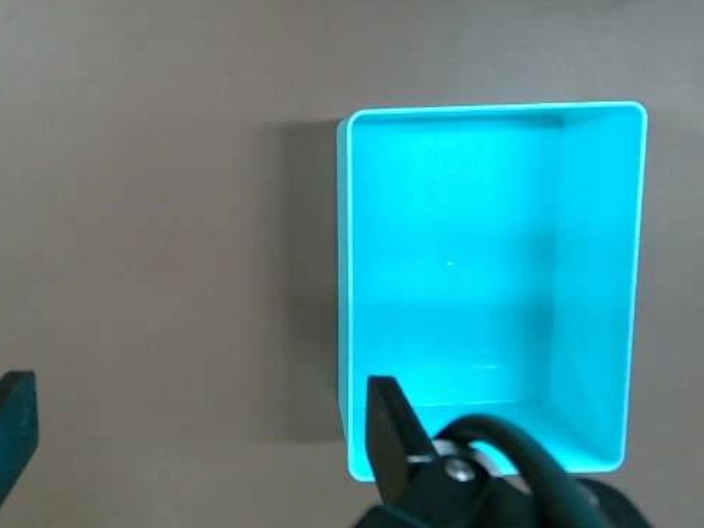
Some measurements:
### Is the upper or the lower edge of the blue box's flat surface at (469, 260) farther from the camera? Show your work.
Normal (right, down, forward): [0.19, 0.25, -0.95]
Result: Lower

